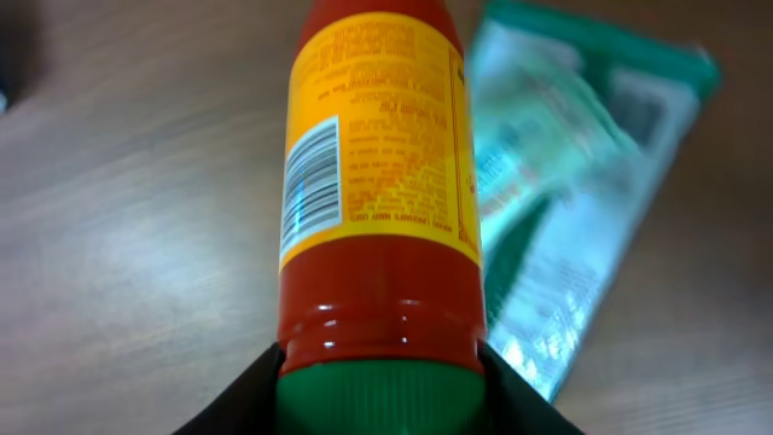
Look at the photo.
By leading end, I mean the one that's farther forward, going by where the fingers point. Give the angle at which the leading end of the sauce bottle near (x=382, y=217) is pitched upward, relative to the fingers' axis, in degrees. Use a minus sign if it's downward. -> 46
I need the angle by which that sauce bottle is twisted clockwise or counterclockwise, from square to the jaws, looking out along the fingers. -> CCW by 5°.
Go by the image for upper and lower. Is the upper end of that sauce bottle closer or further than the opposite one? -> Further.
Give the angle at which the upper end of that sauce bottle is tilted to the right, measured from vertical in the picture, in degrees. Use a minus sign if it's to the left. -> -3
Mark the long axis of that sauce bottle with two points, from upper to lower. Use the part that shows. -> (x=370, y=0) and (x=393, y=434)
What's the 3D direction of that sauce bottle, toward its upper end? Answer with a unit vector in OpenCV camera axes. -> (-0.05, -0.94, 0.34)
